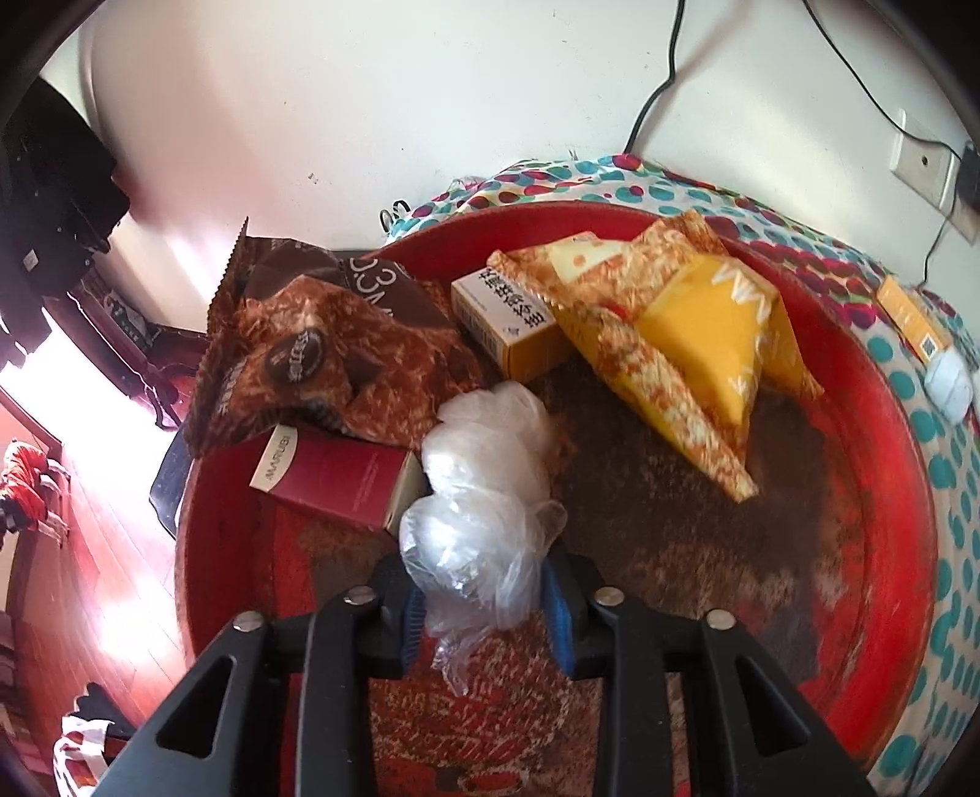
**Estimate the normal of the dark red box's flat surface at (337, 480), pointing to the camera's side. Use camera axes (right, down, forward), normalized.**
(-0.08, -0.56, -0.83)

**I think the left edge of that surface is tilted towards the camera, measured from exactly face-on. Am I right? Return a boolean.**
False

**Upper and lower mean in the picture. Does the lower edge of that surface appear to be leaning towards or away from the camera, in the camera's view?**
Towards the camera.

